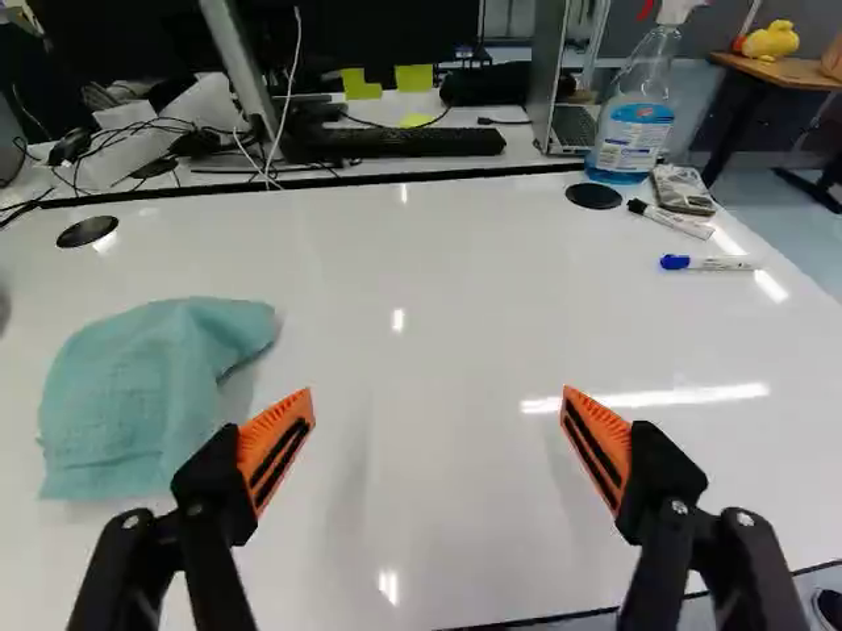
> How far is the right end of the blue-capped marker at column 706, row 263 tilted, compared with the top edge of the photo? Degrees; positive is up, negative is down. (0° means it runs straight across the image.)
-1
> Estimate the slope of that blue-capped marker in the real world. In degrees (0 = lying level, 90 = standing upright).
2°
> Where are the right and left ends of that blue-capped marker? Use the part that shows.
column 758, row 263 and column 660, row 262
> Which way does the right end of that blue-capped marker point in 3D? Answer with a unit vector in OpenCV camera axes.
x=1.00, y=-0.01, z=0.01
